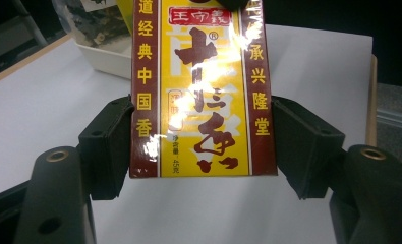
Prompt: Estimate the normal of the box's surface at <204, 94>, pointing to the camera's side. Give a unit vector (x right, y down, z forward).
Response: x=0.12, y=-0.23, z=-0.97

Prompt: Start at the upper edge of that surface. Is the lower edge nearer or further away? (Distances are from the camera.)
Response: Nearer

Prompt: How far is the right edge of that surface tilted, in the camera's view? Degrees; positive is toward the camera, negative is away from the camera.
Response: -8

